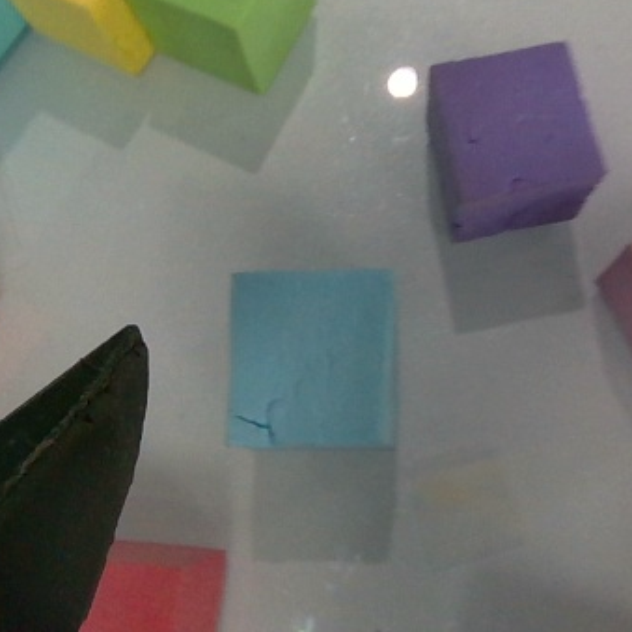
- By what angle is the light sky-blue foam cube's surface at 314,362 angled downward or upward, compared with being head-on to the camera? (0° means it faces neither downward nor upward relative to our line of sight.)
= Up by 8 degrees.
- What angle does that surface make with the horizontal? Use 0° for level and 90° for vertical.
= 1 degree.
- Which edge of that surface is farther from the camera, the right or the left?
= Left.
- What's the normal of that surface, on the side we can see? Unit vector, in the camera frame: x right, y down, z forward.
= x=-0.14, y=-0.19, z=-0.97
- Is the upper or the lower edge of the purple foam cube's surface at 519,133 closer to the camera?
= Lower.
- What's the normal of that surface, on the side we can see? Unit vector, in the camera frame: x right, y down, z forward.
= x=-0.14, y=-0.13, z=-0.98
